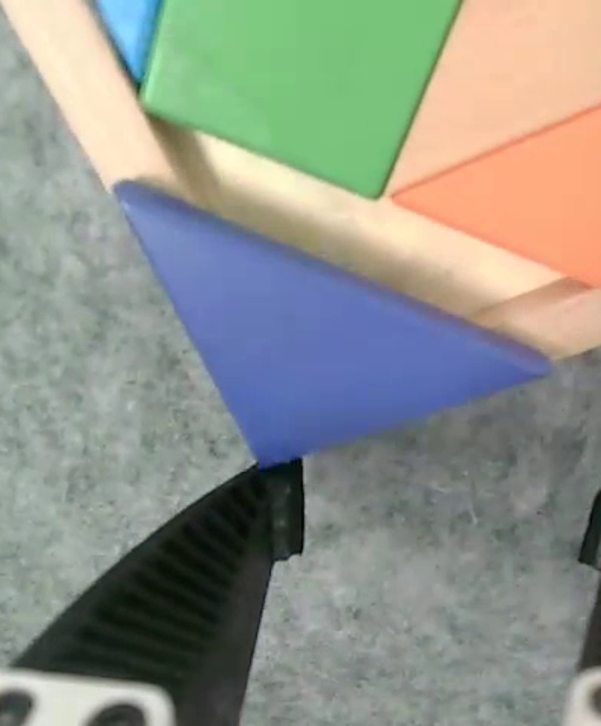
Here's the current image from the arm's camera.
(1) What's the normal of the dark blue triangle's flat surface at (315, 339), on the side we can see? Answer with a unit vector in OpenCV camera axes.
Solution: [-0.07, 0.54, -0.84]
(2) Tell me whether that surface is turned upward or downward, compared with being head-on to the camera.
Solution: Down.
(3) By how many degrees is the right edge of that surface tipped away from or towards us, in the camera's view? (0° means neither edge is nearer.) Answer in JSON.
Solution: {"direction": "towards", "degrees": 4}
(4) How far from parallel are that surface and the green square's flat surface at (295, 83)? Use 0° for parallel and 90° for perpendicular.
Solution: 7°.
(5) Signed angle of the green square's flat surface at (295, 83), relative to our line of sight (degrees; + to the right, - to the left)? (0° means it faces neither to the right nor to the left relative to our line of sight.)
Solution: -4
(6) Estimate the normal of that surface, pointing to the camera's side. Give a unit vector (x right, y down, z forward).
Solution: [-0.06, 0.44, -0.90]
